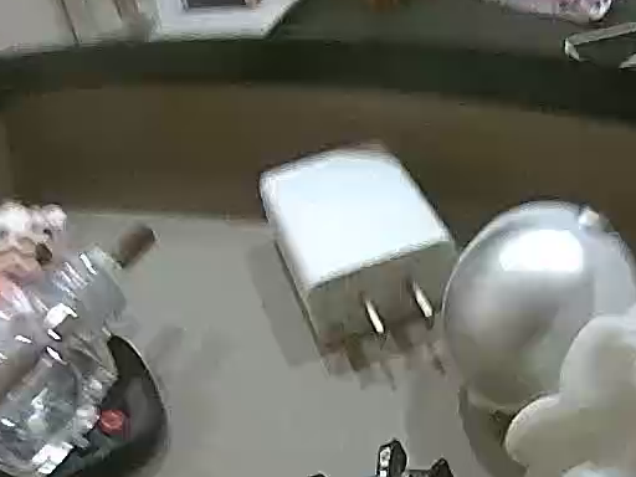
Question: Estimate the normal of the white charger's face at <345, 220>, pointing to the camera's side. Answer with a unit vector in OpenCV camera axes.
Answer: x=-0.18, y=-0.73, z=-0.66

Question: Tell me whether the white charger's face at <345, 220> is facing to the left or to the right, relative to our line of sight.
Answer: Left.

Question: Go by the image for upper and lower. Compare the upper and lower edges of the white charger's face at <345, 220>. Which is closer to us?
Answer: Lower.

